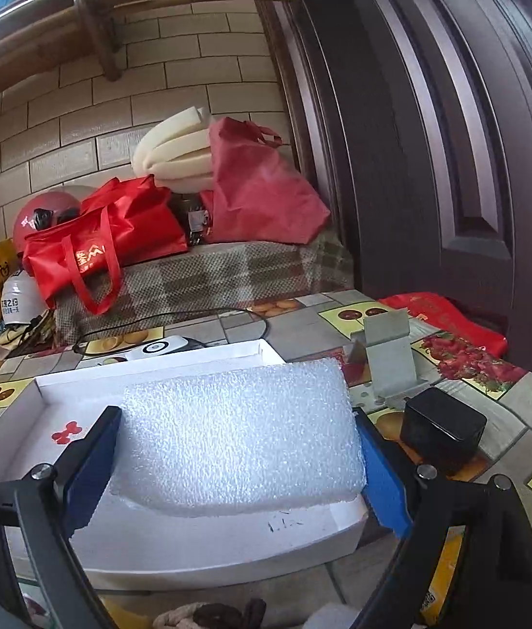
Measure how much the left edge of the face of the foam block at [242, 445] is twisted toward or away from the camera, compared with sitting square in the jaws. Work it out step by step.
Normal (right, down, forward): [0.00, -0.61, -0.79]
Line between the fingertips: [0.99, 0.01, 0.11]
Result: Away by 5 deg
